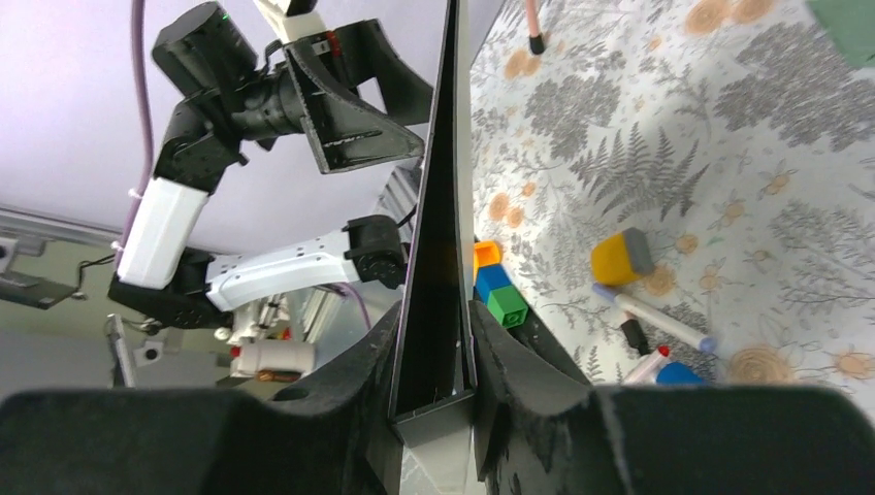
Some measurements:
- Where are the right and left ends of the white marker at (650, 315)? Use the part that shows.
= (715, 348) and (593, 285)
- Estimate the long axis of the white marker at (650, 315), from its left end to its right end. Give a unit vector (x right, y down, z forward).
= x=0.45, y=0.31, z=-0.84
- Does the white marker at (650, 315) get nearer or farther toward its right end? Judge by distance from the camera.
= nearer
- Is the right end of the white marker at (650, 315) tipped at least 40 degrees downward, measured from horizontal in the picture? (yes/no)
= no
